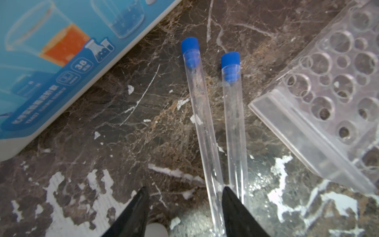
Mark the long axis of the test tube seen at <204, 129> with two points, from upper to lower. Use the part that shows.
<189, 37> and <222, 236>
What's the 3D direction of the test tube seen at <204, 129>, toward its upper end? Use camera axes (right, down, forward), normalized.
x=-0.18, y=-0.98, z=0.03
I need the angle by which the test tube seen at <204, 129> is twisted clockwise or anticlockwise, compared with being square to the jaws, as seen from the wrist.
anticlockwise by 11°
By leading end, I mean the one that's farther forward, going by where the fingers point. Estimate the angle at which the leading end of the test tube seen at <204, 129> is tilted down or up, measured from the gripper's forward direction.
up by 61°
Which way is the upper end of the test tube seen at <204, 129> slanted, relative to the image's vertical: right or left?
left
